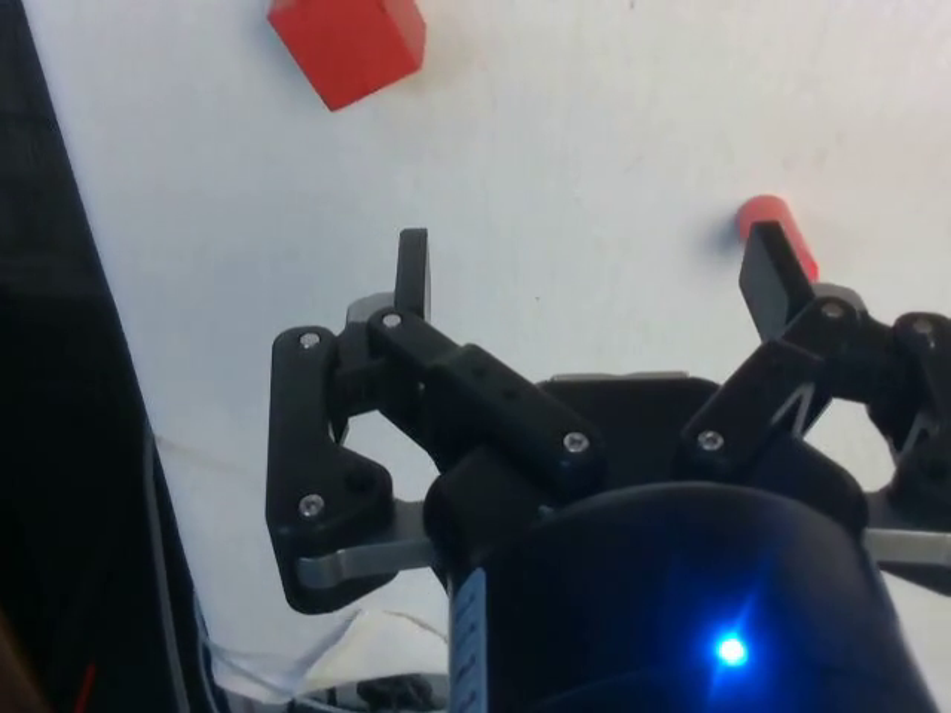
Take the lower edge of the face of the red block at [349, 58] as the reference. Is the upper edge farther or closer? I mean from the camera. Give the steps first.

Normal (right, down, forward): (-0.04, 0.69, -0.73)
Result: closer

